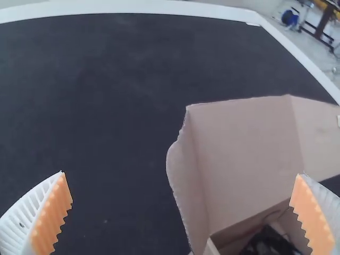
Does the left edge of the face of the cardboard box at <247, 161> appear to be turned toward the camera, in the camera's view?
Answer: Yes.
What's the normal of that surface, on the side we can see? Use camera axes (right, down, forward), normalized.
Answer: (0.42, -0.08, -0.90)
